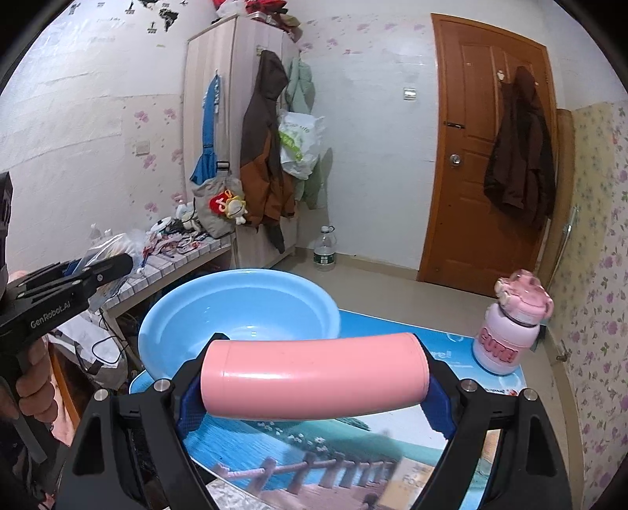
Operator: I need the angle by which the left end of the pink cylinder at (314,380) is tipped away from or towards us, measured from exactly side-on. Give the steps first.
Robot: Ends: left (200,379); right (427,365)
Axis, right to left (right, down, forward): (-1.00, 0.02, -0.09)
Result: 5° towards
